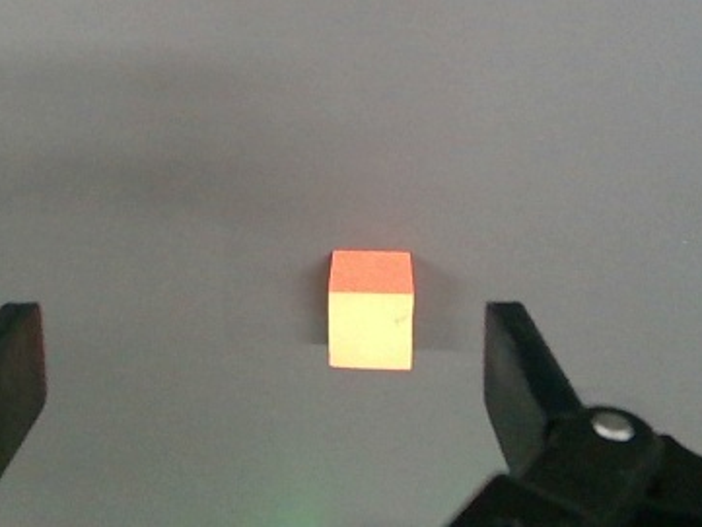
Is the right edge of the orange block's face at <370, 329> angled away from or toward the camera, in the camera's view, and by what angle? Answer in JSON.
{"direction": "away", "degrees": 2}

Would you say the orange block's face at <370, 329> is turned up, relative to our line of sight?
No.

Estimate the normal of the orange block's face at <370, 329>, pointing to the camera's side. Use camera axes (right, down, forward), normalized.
[0.01, 0.48, -0.88]

